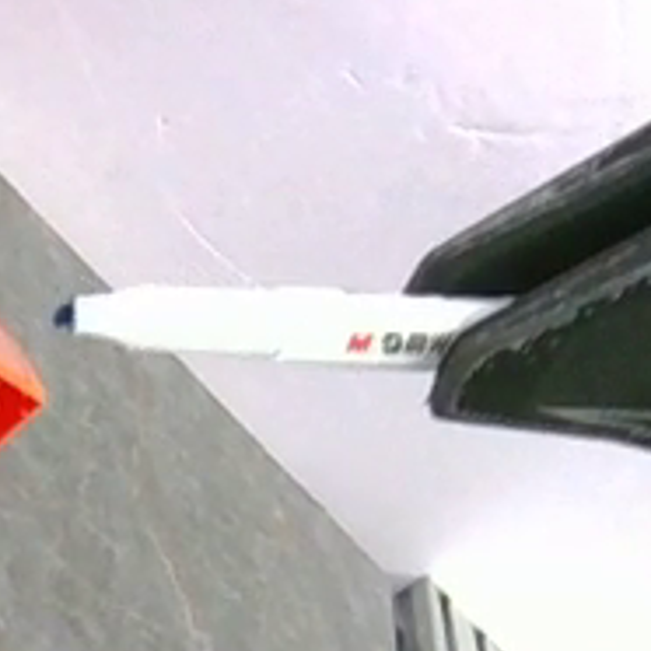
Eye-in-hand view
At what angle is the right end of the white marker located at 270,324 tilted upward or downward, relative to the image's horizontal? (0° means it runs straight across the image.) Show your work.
Ends: right 497,336; left 58,314
Result: 3° downward

